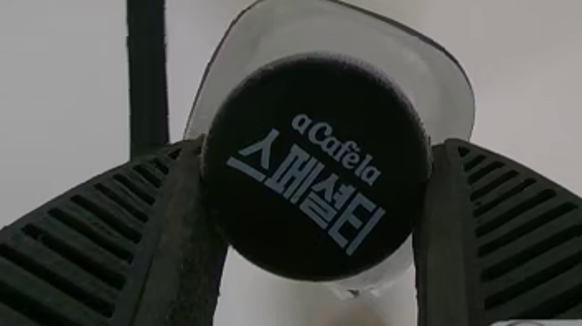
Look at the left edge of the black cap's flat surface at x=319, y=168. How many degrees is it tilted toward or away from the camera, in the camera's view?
Away by 5 degrees

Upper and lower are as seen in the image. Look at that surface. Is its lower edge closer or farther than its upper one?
Farther

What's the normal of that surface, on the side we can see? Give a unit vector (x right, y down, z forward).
x=-0.12, y=0.19, z=-0.97

